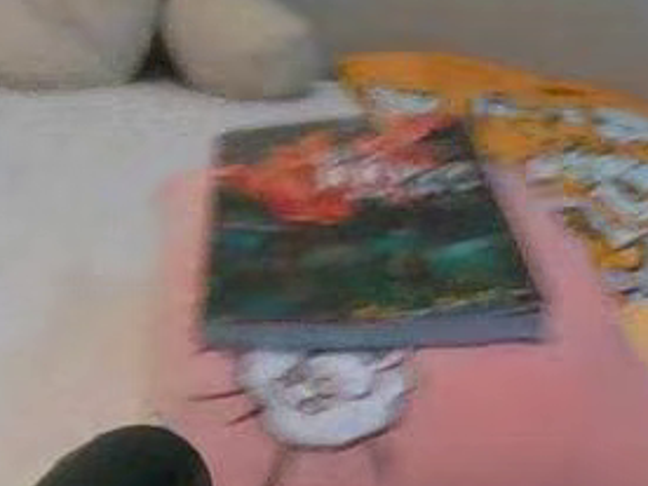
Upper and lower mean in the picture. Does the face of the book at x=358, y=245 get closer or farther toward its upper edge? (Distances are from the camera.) Farther.
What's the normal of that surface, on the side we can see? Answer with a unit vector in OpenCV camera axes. (-0.03, -0.87, -0.49)
